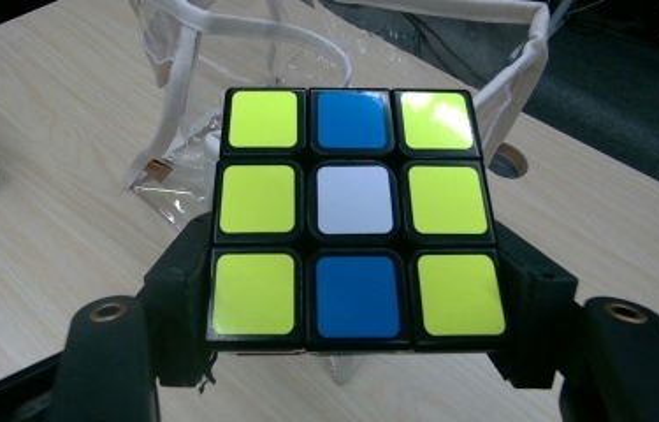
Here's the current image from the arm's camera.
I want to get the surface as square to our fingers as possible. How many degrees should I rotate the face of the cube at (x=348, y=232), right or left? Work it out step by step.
Normal (right, down, forward): (0.05, -0.38, -0.92)
Fingers: (-0.06, -0.31, 0.95)
Result: turn it 1° right
